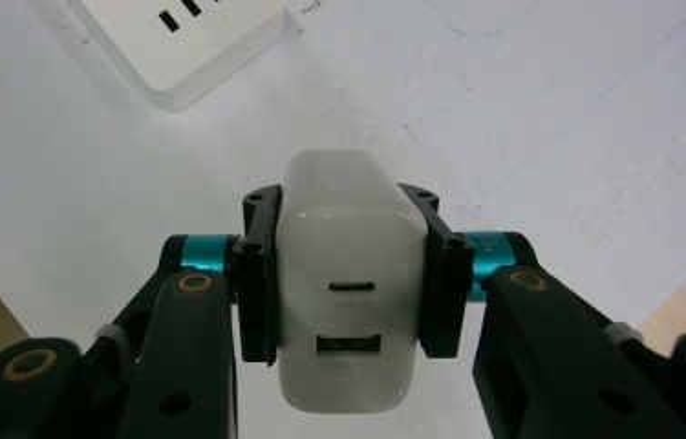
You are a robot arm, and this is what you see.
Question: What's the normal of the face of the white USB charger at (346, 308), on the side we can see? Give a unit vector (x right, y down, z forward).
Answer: (0.11, 0.30, -0.95)

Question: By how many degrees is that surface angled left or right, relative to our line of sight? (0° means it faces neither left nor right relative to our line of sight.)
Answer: 7° right.

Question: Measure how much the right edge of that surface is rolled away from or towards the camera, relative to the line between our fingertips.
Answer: 0°.

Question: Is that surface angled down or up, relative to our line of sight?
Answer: Down.

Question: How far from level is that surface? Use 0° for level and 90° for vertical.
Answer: 23°.

